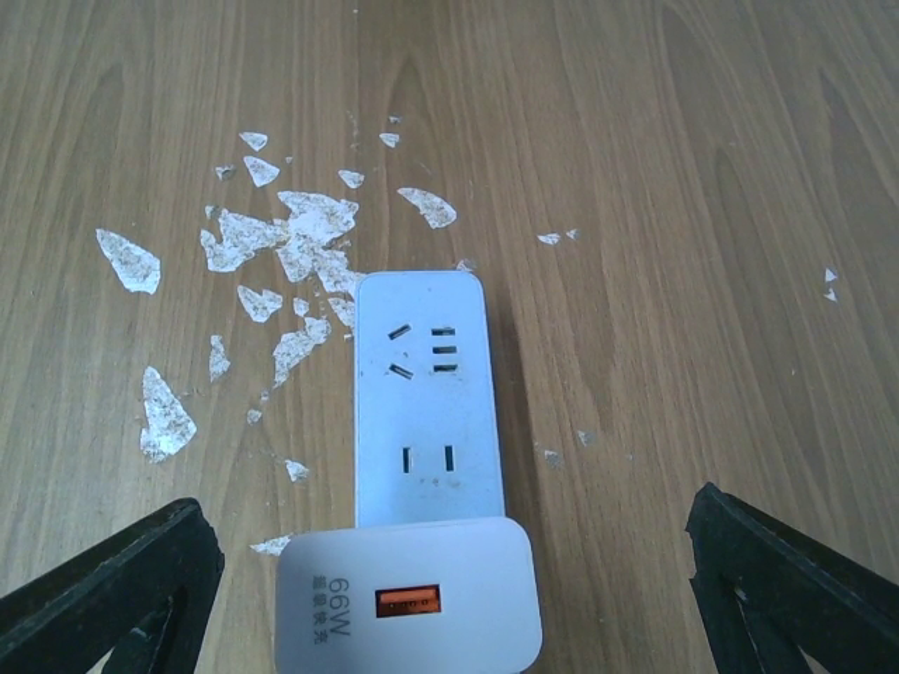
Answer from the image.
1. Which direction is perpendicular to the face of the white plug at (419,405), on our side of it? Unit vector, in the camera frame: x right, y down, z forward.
x=0.08, y=-0.39, z=-0.92
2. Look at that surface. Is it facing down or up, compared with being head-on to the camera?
Up.
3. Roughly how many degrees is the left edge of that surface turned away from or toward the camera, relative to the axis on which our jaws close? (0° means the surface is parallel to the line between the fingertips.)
Toward by 6 degrees.
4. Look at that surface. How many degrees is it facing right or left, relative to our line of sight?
Right by 2 degrees.
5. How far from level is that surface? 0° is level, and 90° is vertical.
0 degrees.
